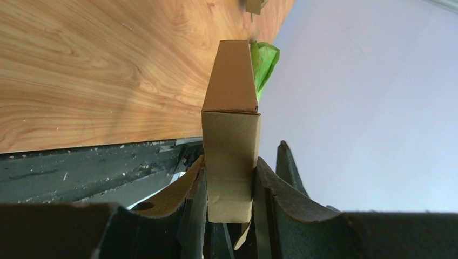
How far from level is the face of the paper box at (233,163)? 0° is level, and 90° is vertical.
67°.
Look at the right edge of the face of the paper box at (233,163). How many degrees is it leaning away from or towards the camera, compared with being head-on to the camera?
0°.
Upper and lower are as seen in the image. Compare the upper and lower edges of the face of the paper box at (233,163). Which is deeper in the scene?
Lower.
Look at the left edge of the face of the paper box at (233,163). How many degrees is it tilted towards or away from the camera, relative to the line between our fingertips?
0°.
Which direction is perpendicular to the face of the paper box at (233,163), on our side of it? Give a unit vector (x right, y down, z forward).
(-0.01, 0.54, -0.84)
